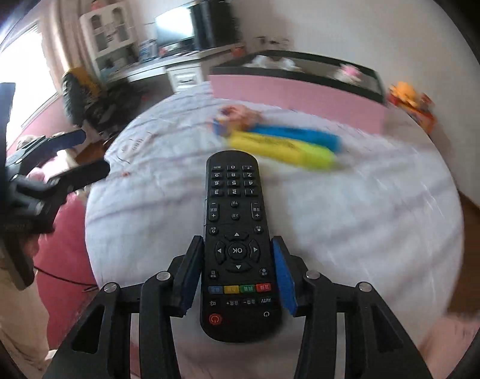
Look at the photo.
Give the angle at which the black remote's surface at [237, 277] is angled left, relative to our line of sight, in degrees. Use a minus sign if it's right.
-1
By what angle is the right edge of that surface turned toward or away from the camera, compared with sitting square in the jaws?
0°
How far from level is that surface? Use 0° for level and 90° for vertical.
7°
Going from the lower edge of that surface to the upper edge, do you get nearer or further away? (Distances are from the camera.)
further away
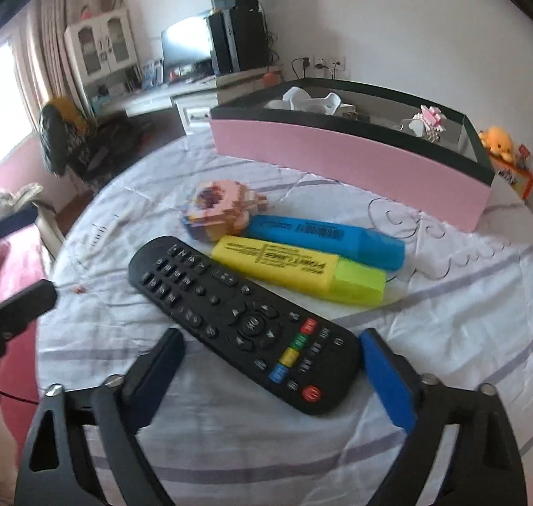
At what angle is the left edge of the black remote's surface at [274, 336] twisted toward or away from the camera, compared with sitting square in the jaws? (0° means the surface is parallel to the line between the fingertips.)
5° away
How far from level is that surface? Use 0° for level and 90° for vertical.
4°
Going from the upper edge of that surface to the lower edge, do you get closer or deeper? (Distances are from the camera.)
closer
